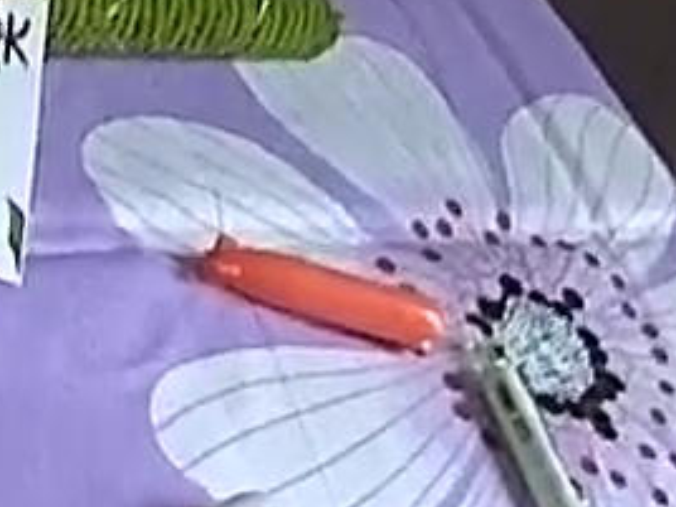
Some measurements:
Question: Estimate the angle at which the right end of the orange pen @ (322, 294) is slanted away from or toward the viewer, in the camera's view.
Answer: 24 degrees away

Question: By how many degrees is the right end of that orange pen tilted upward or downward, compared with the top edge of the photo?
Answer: 17 degrees down

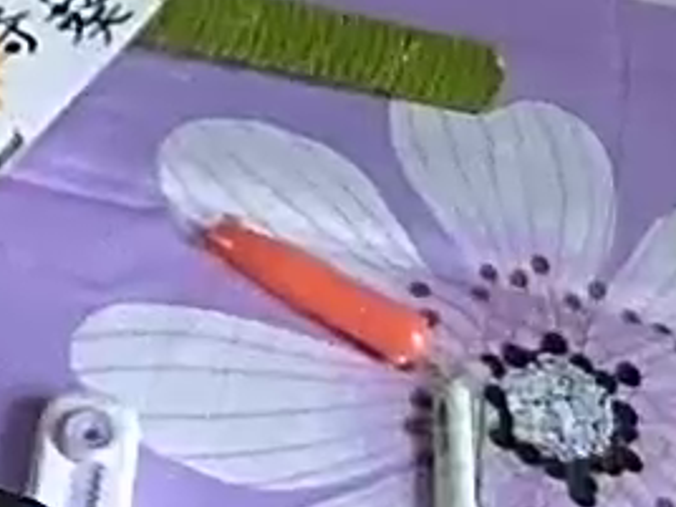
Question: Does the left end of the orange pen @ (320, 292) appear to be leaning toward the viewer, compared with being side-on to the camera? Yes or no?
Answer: No

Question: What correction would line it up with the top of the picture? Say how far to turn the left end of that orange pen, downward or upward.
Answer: Turn it 29 degrees down

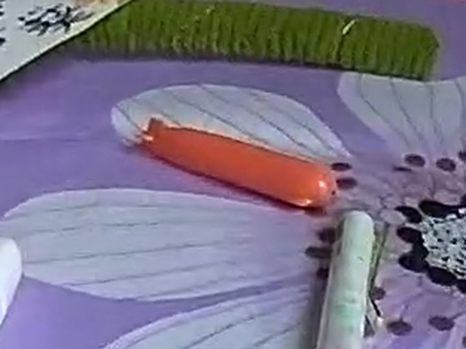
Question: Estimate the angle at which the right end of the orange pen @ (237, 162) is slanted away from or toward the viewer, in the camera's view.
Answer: 34 degrees toward

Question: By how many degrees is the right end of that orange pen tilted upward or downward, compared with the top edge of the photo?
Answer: 17 degrees down

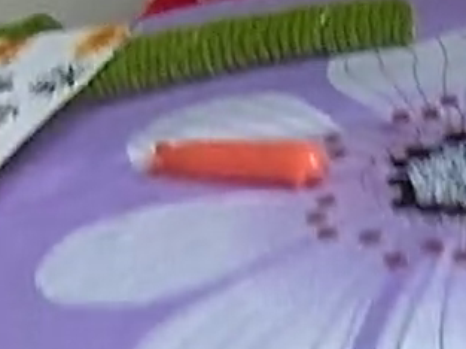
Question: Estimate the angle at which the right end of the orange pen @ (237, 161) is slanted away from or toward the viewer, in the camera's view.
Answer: 39 degrees toward

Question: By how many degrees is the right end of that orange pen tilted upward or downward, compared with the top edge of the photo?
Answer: 3 degrees down

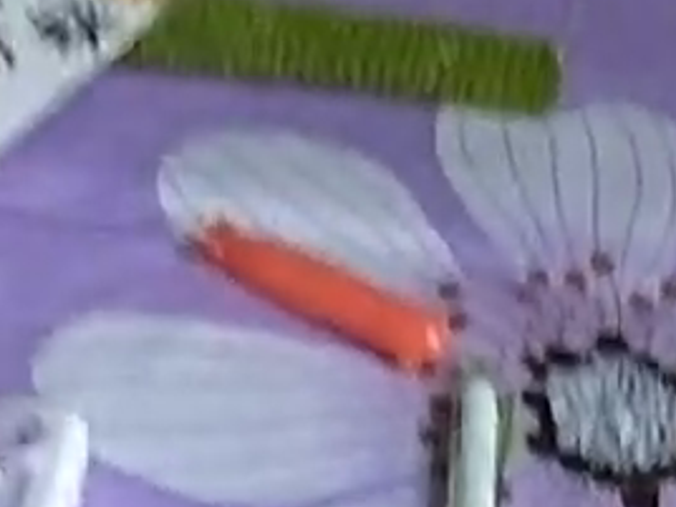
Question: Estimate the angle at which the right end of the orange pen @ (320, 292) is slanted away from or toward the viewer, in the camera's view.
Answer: 23 degrees toward

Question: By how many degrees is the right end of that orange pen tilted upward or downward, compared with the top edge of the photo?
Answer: 26 degrees down

